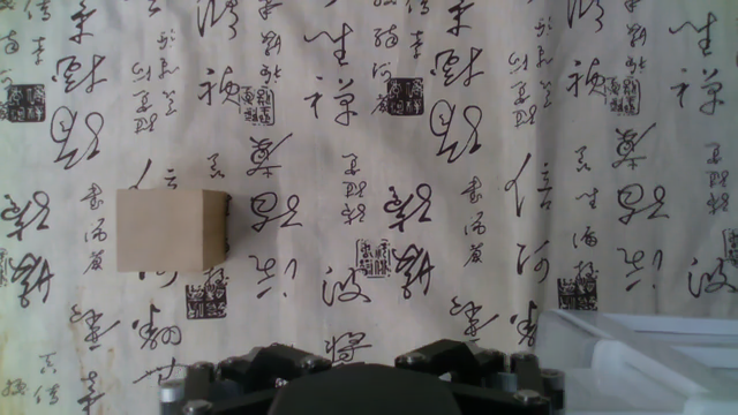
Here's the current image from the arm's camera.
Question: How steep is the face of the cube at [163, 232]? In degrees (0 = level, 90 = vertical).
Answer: 2 degrees

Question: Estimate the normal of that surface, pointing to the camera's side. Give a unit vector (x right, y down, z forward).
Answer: [0.03, -0.01, -1.00]

